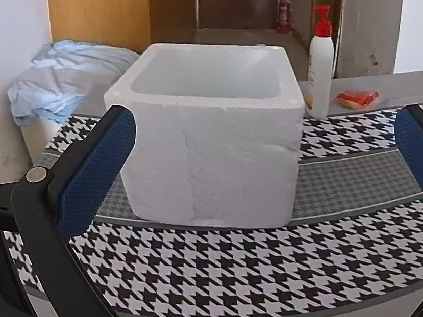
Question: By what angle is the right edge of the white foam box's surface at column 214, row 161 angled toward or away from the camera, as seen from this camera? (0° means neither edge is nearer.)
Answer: 6° toward the camera

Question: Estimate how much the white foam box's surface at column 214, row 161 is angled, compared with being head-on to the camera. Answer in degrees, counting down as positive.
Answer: 39

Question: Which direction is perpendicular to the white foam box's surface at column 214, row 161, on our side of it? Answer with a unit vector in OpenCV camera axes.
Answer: [-0.09, 0.61, -0.78]

